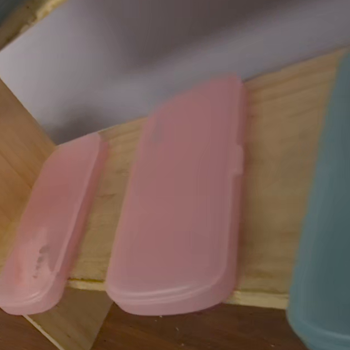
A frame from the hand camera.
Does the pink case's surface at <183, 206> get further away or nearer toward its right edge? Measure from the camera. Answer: nearer
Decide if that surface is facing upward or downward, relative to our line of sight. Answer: up
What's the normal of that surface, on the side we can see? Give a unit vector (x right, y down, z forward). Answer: x=-0.48, y=-0.65, z=-0.59
